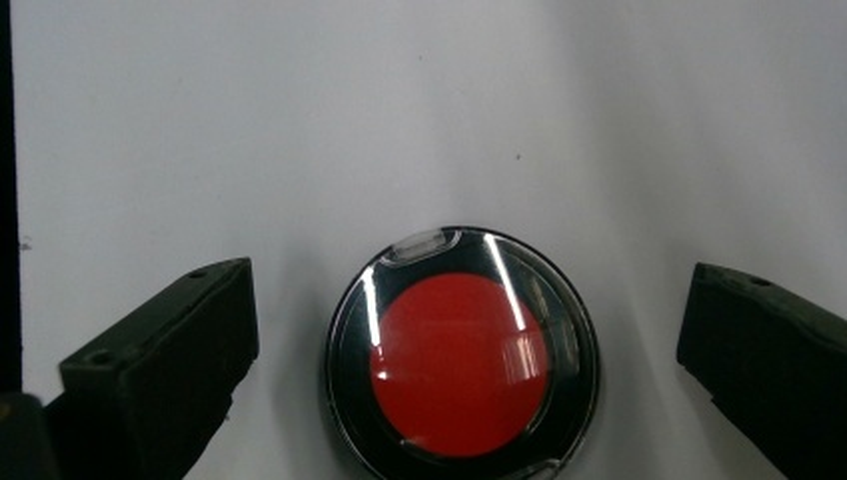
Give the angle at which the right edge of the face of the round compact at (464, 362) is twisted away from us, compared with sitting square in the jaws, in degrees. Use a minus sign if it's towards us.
0
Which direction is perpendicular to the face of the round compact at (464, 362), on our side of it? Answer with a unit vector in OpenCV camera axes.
x=0.01, y=-0.22, z=-0.98
